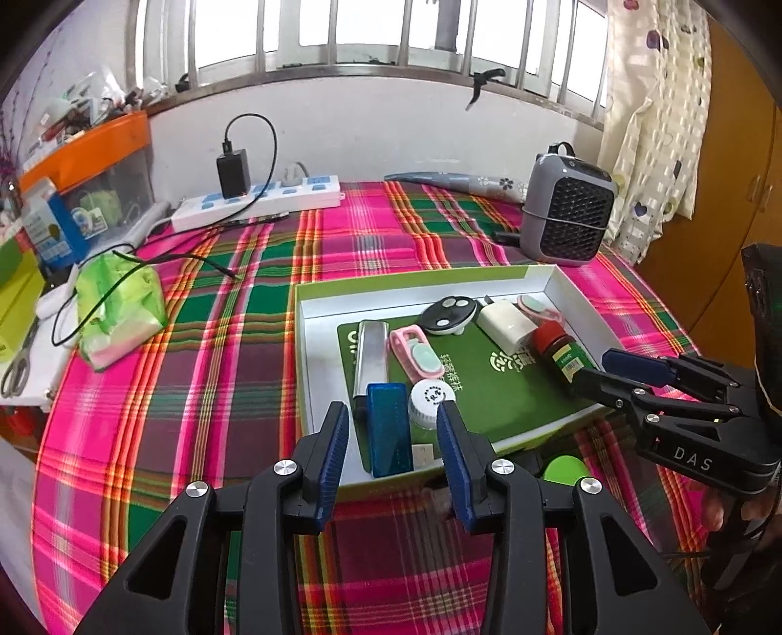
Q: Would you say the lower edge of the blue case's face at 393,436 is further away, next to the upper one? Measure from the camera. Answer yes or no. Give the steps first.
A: Normal (right, down, forward): [0.24, -0.53, -0.81]
Result: no
